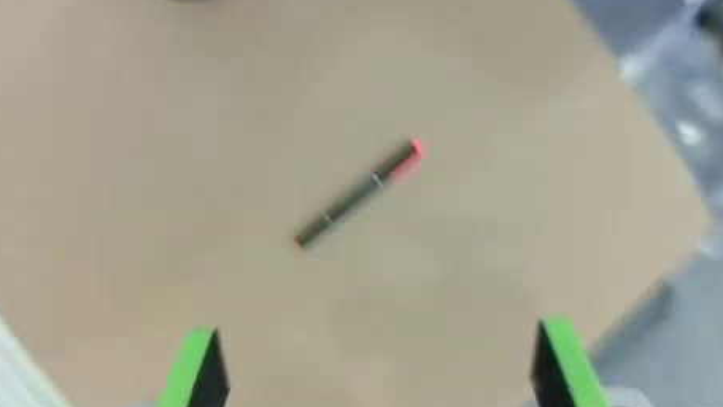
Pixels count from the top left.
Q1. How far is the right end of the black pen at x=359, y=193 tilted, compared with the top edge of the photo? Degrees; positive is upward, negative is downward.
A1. 38

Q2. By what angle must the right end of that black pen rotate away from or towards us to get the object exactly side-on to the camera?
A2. turn it 3 degrees towards us

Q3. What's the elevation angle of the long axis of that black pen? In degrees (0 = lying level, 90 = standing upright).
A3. 1 degree

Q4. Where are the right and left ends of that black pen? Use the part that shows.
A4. x=423, y=144 and x=296, y=243

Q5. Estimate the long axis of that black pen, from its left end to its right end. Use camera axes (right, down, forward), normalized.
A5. [0.79, -0.61, 0.05]

